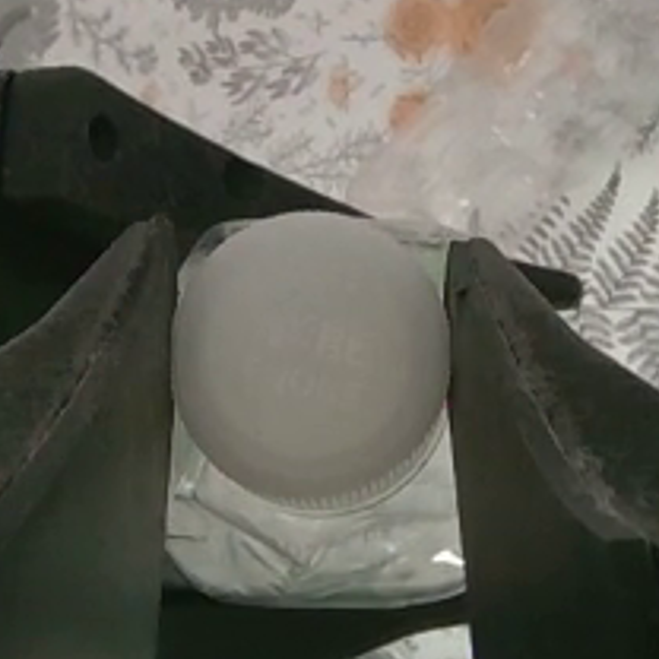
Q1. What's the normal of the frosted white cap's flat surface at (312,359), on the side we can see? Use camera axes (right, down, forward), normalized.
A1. (0.06, -0.05, -1.00)

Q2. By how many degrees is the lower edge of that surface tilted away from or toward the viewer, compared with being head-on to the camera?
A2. Toward the viewer by 2 deg

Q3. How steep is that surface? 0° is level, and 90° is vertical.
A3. 50 deg

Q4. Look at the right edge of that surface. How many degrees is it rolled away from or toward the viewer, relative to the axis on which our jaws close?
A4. Away from the viewer by 3 deg

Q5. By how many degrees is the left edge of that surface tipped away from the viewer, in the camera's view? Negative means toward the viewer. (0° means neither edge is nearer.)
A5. -2

